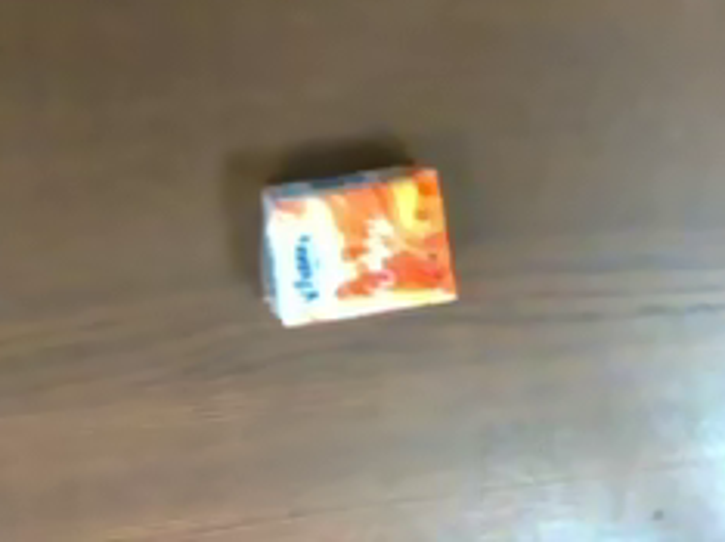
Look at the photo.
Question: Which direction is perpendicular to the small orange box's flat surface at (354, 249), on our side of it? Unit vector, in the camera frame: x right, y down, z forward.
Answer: [0.27, 0.12, -0.96]

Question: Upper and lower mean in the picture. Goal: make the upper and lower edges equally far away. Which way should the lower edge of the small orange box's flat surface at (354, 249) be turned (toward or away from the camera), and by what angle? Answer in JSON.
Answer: {"turn": "toward", "degrees": 6}

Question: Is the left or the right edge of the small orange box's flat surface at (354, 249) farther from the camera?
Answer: the right edge

